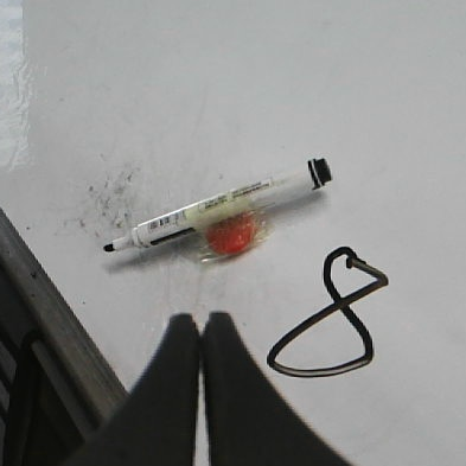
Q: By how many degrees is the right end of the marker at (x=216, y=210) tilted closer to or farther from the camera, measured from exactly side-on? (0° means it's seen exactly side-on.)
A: Closer by 15 deg.
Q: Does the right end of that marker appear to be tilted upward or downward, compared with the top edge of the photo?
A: Up.
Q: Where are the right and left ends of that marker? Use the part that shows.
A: (x=330, y=171) and (x=103, y=248)
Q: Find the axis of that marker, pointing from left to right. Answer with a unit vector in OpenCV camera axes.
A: (0.92, -0.30, -0.23)
